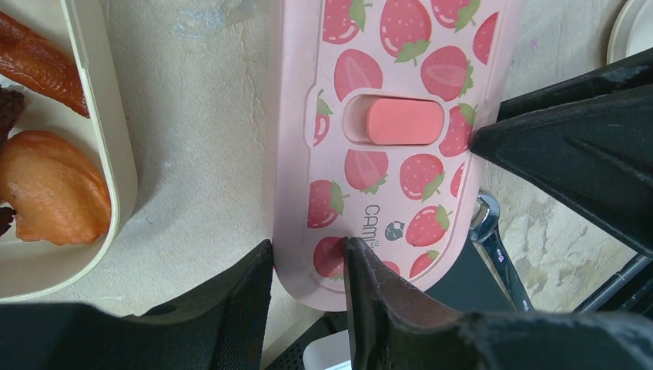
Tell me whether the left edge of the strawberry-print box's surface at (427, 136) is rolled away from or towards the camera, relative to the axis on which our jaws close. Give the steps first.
Normal (right, down, forward): [0.26, 0.32, -0.91]
Line between the fingertips: [1.00, 0.01, 0.00]
Result: Towards the camera.
